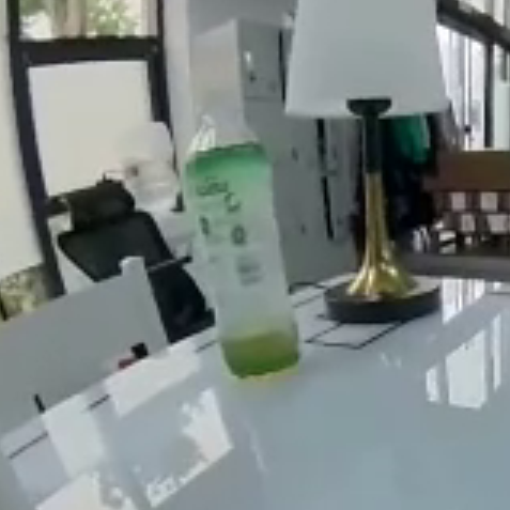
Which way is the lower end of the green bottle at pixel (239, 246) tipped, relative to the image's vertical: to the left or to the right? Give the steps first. Ends: lower (265, 374); upper (220, 108)
Result: to the right
